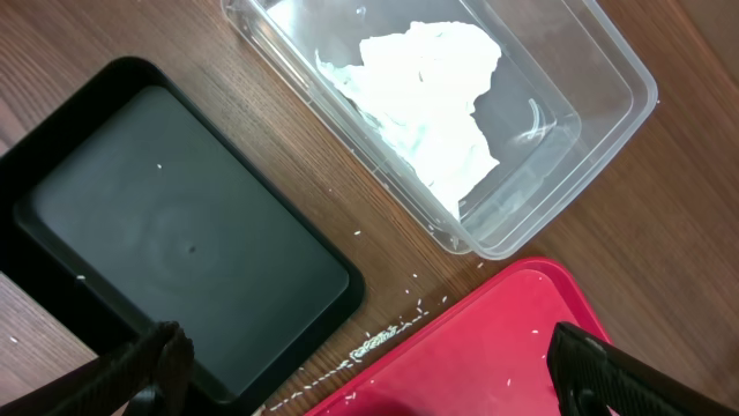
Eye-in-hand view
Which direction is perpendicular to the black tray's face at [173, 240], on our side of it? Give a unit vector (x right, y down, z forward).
(0.13, 0.03, -0.99)
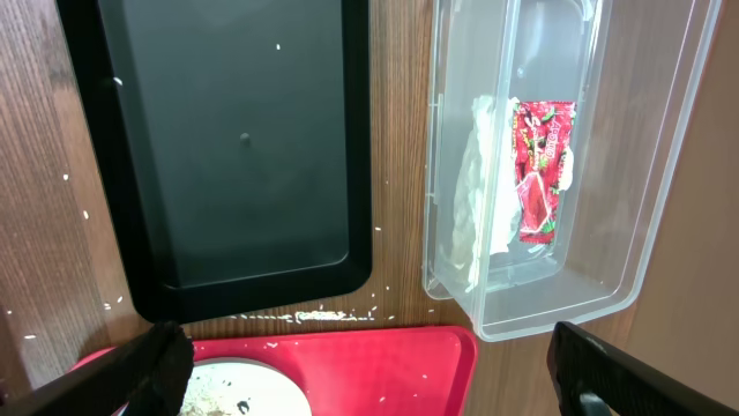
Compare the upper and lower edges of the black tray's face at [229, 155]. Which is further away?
the lower edge
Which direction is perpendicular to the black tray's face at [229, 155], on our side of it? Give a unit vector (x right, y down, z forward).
(0.32, 0.30, -0.90)
